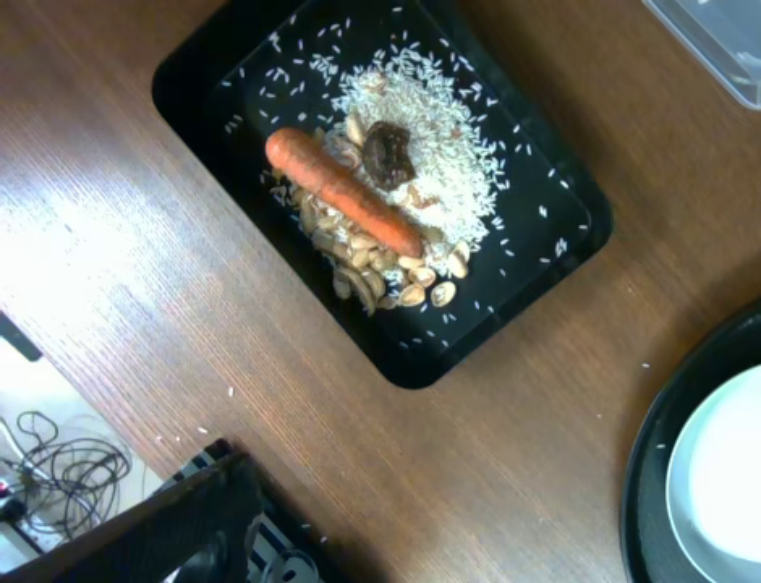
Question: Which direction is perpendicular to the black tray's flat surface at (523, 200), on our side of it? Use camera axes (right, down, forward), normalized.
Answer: x=-0.28, y=0.10, z=-0.95

